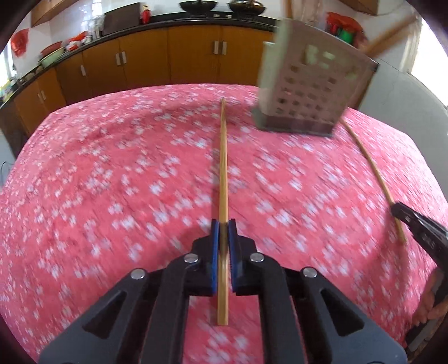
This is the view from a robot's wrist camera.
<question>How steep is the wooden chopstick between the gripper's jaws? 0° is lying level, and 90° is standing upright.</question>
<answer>0°</answer>
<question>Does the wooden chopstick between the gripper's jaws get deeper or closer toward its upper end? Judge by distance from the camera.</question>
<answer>Deeper</answer>
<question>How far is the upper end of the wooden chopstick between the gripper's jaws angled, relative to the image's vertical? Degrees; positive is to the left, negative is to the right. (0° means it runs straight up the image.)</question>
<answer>0</answer>
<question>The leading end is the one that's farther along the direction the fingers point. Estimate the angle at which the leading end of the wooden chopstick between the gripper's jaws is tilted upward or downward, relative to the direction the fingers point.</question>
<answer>40° upward</answer>
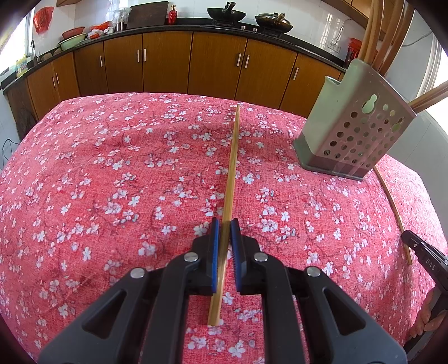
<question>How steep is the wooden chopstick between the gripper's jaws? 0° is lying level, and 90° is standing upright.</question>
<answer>1°</answer>
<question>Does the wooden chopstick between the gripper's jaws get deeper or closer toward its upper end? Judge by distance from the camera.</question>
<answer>Deeper</answer>
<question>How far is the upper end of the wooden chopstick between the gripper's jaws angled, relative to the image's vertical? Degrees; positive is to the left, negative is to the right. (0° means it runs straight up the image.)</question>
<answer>-6</answer>
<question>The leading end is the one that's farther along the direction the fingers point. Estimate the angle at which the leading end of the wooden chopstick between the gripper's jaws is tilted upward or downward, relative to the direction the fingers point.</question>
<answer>37° upward</answer>
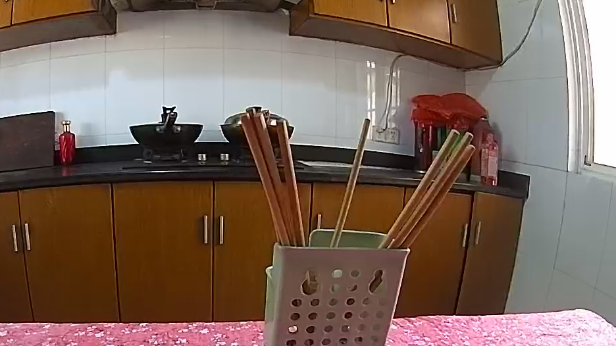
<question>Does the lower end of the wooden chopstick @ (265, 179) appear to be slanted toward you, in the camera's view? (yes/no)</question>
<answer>No</answer>
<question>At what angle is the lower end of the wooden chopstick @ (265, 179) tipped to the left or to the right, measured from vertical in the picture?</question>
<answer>17° to the right</answer>
